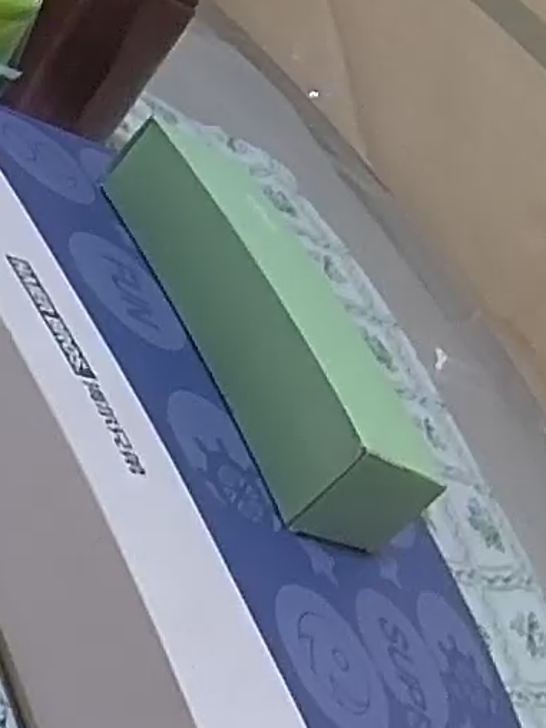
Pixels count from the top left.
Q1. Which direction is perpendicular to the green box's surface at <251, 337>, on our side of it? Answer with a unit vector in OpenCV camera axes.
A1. [-0.54, -0.24, -0.81]

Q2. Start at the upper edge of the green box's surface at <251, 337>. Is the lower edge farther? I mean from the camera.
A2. no

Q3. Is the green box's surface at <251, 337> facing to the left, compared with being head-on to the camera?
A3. yes

